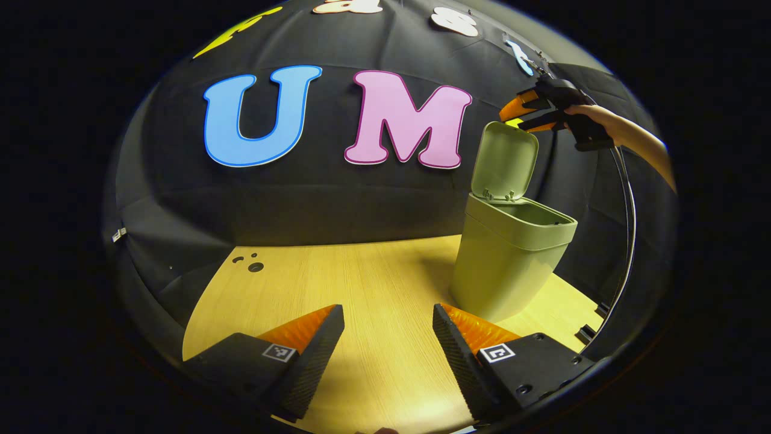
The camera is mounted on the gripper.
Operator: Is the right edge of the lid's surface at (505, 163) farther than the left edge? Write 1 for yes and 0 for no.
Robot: 1
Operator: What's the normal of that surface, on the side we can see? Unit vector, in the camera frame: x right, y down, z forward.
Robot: [0.15, 0.43, -0.89]
